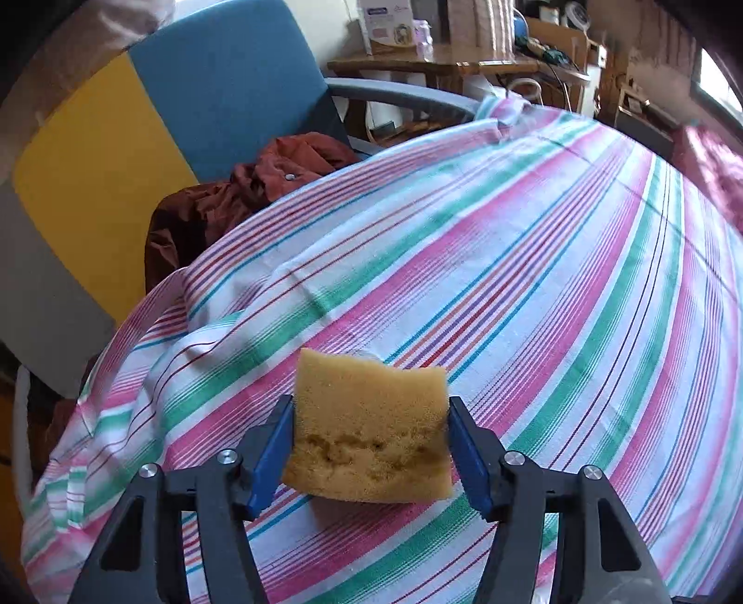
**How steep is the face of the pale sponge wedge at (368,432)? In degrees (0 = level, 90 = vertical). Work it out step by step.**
Normal (right, down, forward): (0.00, -0.35, -0.94)
Up: (-0.14, -0.53, -0.84)
Result: 14 deg

